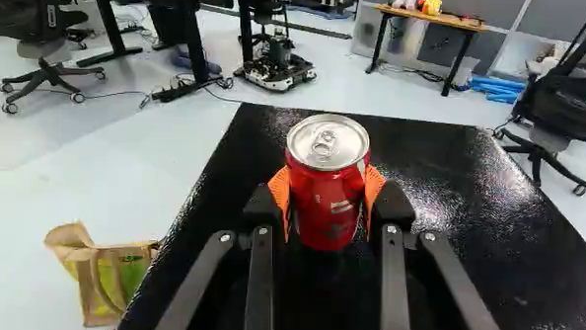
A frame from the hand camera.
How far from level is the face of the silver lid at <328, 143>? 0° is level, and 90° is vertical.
9°
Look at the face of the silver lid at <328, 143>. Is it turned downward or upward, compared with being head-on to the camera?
Up
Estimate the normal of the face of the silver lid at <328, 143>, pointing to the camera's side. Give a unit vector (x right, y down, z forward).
(-0.07, -0.63, -0.78)
